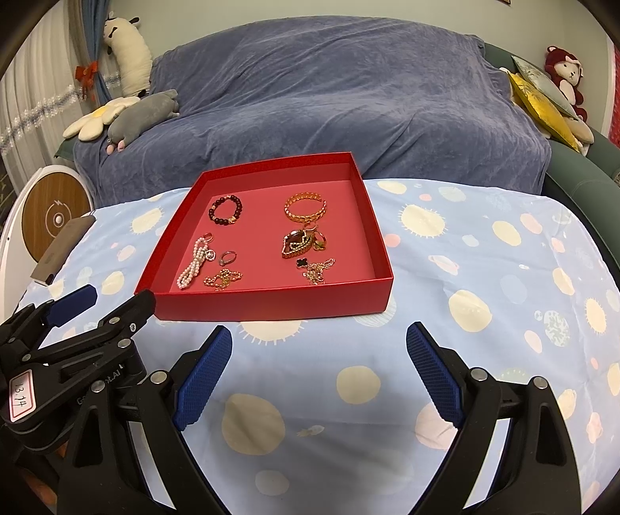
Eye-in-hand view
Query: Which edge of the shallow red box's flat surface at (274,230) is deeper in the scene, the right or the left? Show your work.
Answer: Normal (right, down, forward): [-0.10, -0.67, -0.74]
Result: Left
